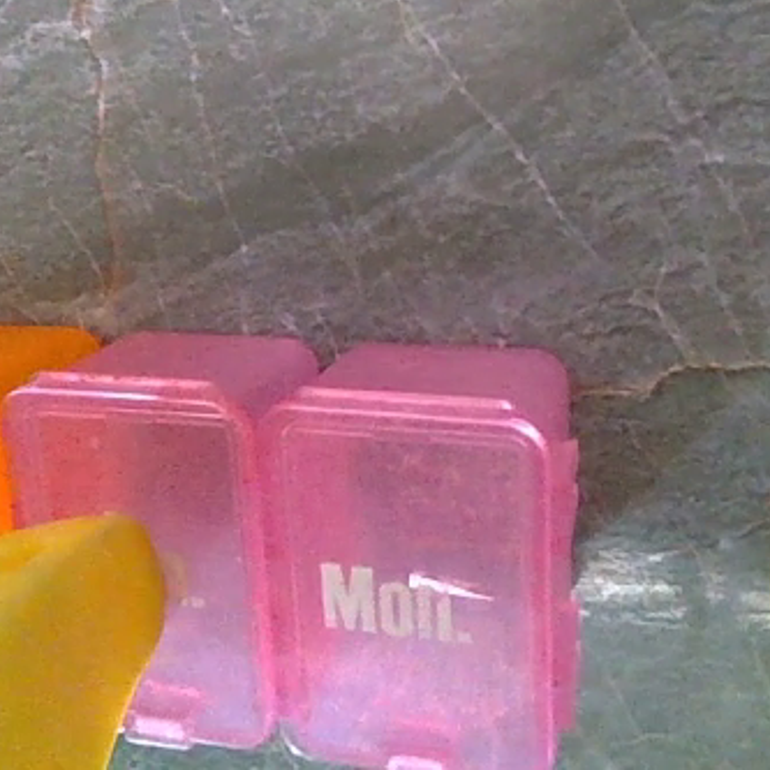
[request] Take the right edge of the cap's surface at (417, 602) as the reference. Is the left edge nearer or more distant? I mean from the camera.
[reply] more distant
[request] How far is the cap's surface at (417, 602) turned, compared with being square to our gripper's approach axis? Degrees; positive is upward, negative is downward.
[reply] 12
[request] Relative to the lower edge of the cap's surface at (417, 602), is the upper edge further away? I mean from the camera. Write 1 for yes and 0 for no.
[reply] 0
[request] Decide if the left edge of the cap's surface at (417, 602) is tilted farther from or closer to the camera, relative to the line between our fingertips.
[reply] farther from the camera
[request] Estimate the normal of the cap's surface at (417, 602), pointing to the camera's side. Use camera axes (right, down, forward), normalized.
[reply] [-0.28, 0.42, -0.86]
